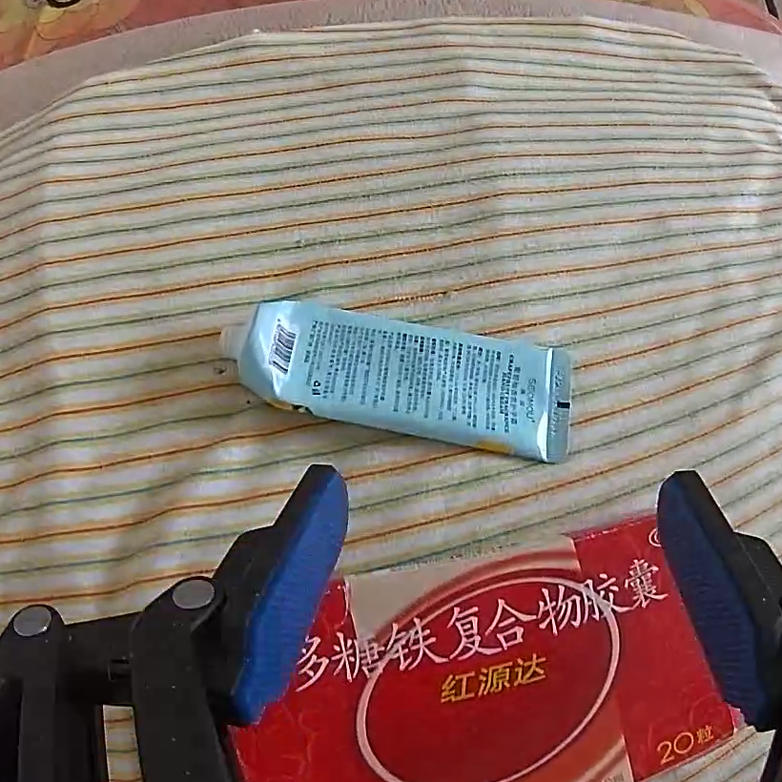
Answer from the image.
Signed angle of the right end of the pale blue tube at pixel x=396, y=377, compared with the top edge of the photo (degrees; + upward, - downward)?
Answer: -13
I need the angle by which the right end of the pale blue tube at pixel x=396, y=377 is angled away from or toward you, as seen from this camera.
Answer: 8 deg away
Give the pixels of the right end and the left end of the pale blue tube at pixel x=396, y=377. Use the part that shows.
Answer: x=573, y=416 and x=221, y=334
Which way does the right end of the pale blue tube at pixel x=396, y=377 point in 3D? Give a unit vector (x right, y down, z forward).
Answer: [0.97, 0.22, 0.12]
